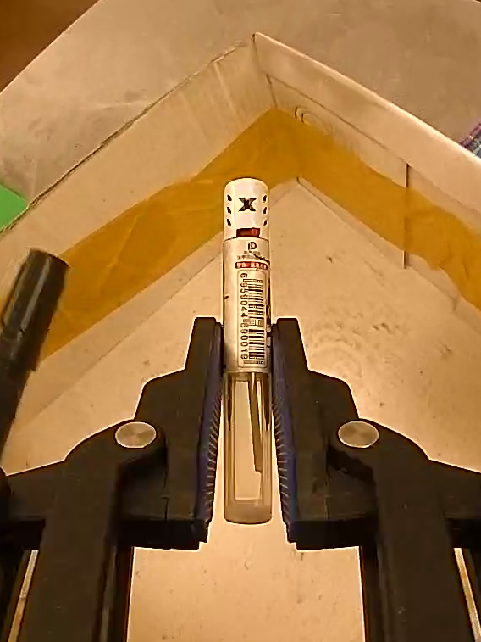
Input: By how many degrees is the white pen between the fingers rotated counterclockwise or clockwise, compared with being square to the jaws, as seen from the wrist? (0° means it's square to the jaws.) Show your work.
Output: Ends: upper column 245, row 177; lower column 250, row 525
Axis, lower to upper (right, down, forward): [-0.01, -0.98, 0.20]
Fingers: [0.00, -0.47, 0.88]
Result: 1 deg counterclockwise
